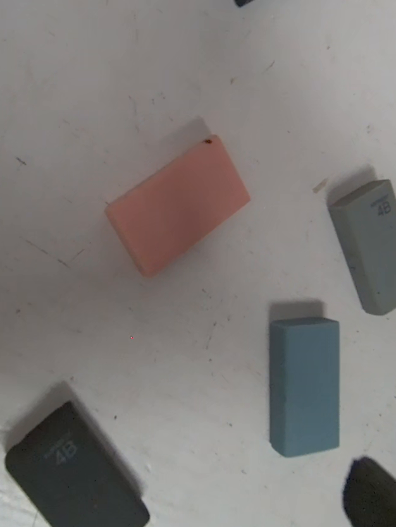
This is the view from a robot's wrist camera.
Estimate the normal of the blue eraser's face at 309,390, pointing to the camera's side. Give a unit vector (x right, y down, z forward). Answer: x=0.40, y=0.08, z=-0.91
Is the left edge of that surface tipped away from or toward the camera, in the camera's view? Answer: toward the camera
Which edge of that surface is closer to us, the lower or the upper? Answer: the upper edge
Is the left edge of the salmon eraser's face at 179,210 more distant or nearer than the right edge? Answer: nearer
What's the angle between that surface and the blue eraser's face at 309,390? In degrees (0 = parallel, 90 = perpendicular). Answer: 1°
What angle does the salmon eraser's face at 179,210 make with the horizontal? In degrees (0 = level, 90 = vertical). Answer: 1°
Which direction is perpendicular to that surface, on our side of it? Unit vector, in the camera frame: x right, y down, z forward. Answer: x=0.43, y=0.09, z=-0.90
